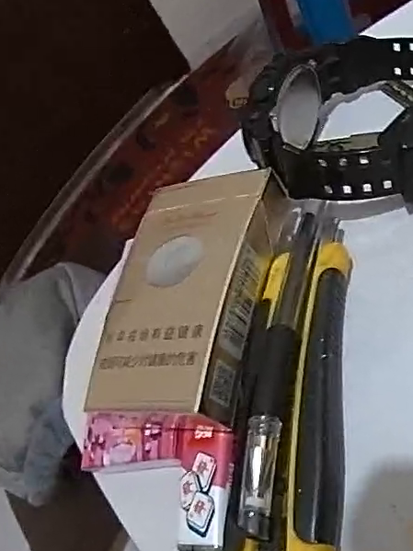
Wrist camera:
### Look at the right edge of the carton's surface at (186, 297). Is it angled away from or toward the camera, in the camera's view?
Toward.

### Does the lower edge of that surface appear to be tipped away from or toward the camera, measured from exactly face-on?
Toward.

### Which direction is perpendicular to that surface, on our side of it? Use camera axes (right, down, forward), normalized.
[-0.56, -0.48, -0.67]

